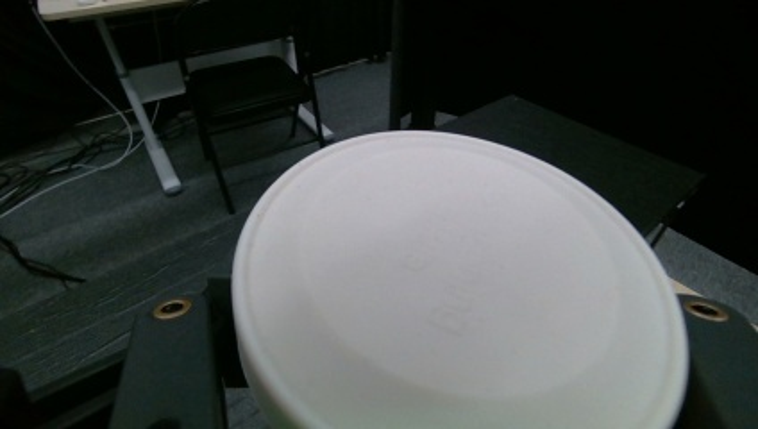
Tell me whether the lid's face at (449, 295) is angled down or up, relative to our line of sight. Up.
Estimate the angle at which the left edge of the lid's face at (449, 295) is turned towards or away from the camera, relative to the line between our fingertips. 2 deg towards.
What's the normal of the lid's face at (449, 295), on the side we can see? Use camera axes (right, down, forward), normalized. (0.03, -0.69, -0.72)
